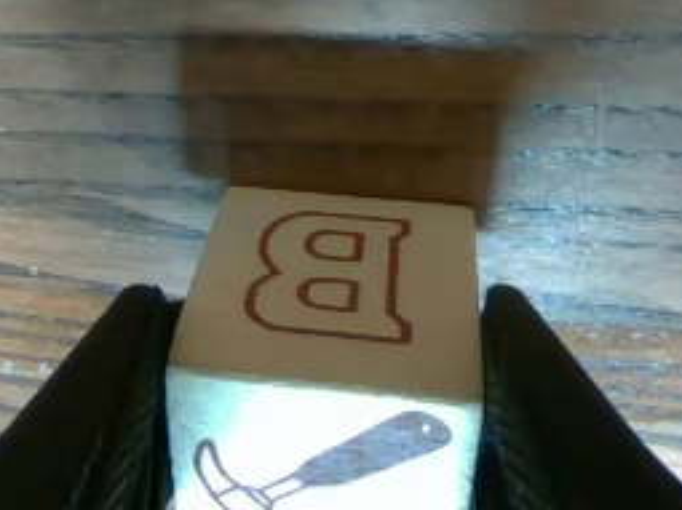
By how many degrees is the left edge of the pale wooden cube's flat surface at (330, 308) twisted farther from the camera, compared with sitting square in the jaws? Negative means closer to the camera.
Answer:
-2
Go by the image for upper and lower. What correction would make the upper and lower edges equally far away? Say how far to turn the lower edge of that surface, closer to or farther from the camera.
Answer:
Turn it farther from the camera by 49°.
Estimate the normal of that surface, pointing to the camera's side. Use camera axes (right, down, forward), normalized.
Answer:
(0.07, -0.79, -0.62)
